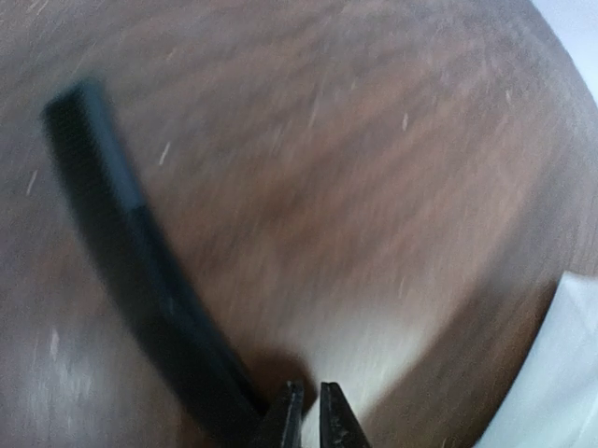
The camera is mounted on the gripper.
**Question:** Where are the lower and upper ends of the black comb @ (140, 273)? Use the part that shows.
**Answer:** (249, 440) and (68, 87)

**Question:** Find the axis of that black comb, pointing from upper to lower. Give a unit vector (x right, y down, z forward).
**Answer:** [0.48, 0.88, 0.00]

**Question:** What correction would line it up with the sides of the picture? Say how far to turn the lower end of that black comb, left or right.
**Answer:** Turn it left by 27°

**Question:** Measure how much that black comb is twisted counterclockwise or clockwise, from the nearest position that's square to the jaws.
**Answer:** Counterclockwise by 31°

